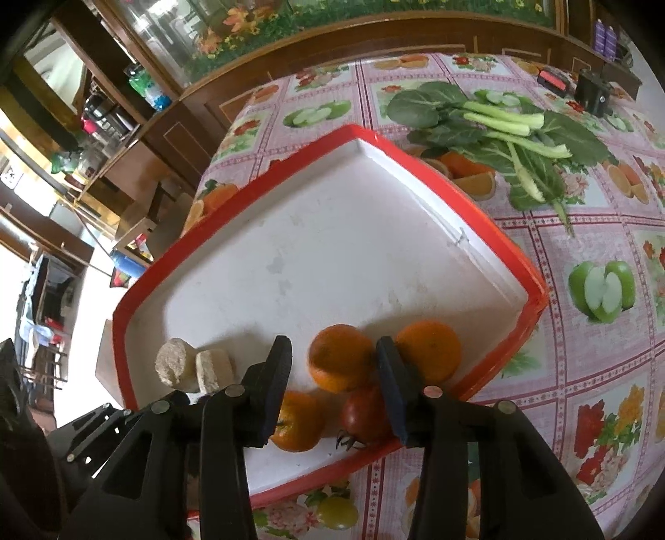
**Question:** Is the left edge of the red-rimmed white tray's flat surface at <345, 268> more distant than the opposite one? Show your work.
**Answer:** Normal (right, down, forward): (-0.25, -0.41, -0.88)
Result: Yes.

